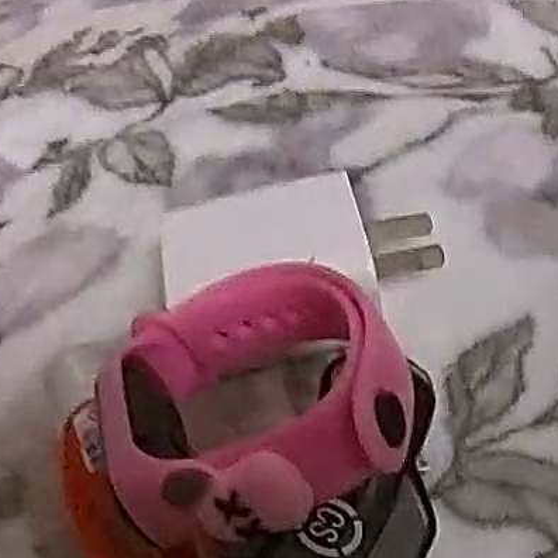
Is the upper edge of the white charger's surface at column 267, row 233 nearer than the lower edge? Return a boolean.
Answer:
False
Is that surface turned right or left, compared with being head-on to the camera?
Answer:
Left
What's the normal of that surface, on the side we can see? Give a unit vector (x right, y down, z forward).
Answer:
[-0.20, -0.74, -0.65]
